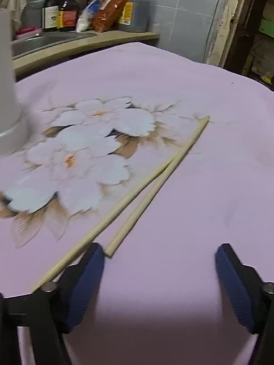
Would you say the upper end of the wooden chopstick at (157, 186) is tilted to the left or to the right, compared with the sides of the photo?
right
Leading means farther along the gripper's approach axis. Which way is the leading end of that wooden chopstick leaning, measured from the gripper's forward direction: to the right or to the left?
right
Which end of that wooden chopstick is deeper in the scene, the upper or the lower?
upper
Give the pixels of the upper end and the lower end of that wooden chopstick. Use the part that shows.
(209, 117) and (106, 255)
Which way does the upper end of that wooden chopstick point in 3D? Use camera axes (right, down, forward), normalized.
x=0.53, y=-0.62, z=0.57
